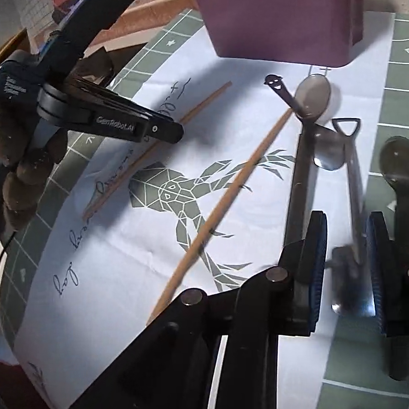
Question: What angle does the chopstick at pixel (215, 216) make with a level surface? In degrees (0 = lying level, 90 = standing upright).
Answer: 1 degree

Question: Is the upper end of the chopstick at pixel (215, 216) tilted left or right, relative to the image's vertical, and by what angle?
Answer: 33 degrees right

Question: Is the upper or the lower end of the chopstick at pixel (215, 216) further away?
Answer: Upper

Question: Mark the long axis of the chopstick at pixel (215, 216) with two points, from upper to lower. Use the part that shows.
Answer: (291, 110) and (150, 326)

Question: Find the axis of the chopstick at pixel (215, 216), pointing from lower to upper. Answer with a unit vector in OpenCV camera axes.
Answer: [0.58, -0.80, 0.17]

